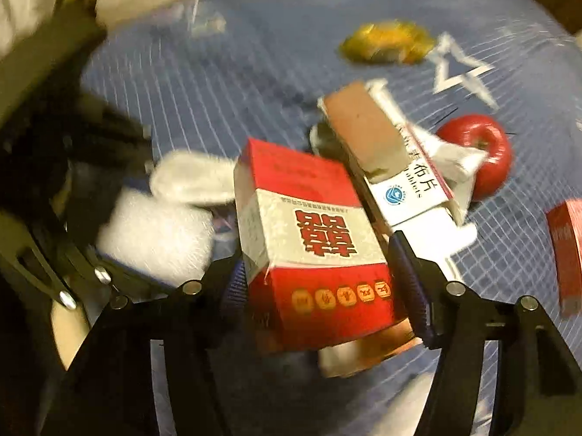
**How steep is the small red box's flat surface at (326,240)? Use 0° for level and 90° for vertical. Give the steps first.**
Normal (right, down, forward): x=0.37, y=-0.57, z=-0.73
Up: x=-0.02, y=-0.28, z=-0.96
Result: 31 deg

